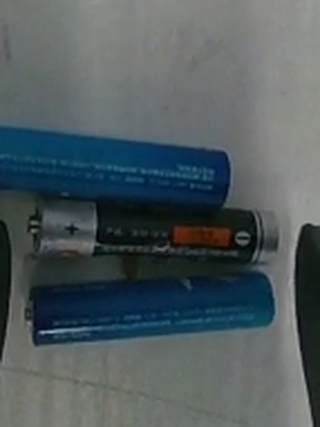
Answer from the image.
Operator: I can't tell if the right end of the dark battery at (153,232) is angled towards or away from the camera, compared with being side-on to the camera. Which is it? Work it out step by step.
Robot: Ends: right (278,239); left (27,225)
Axis, left to right (right, down, forward): (0.96, 0.06, 0.28)
Result: Away.
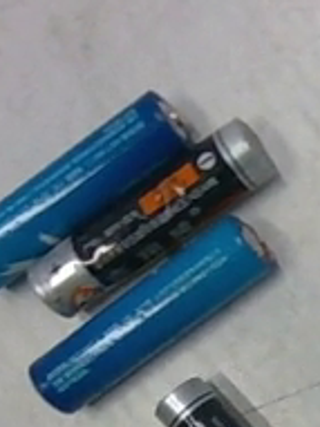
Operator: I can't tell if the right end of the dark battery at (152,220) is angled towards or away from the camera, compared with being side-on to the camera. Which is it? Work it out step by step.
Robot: Ends: right (261,143); left (41,299)
Axis, left to right (right, down, forward): (0.78, -0.57, -0.26)
Result: Towards.
